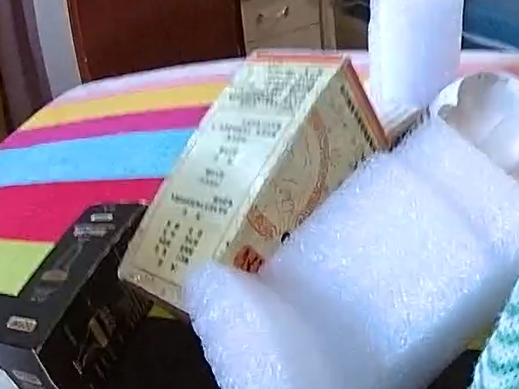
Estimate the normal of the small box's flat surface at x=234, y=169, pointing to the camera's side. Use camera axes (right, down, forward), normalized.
(-0.53, -0.53, -0.66)
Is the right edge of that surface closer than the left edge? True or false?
true
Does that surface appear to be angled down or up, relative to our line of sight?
up
